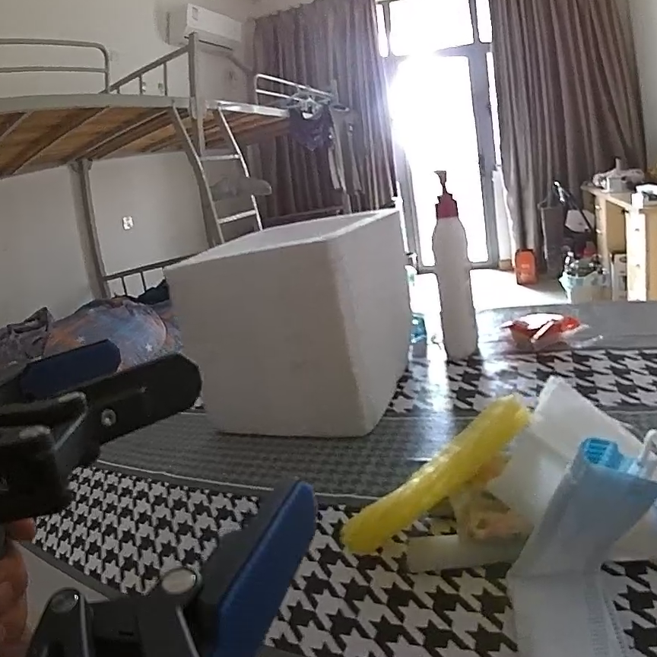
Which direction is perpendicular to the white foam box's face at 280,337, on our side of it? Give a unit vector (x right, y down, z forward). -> x=-0.38, y=0.36, z=-0.85
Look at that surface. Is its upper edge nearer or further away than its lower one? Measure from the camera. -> nearer
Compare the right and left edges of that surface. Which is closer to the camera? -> the right edge
